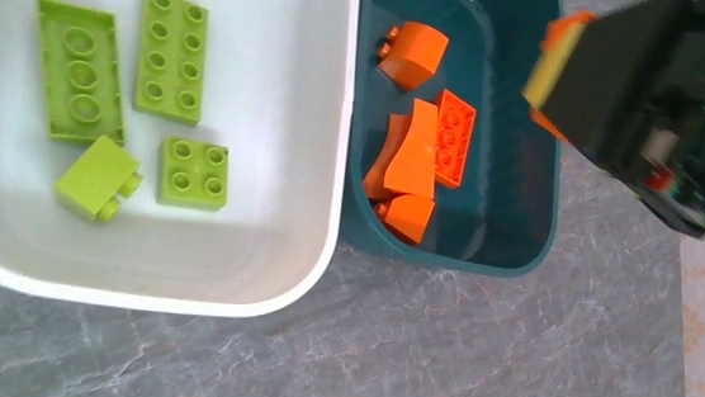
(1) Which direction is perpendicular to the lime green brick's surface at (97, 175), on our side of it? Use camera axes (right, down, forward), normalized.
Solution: [0.46, -0.19, -0.87]
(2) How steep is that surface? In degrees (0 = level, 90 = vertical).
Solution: 2 degrees.
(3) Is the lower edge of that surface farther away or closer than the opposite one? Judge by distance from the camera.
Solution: Closer.
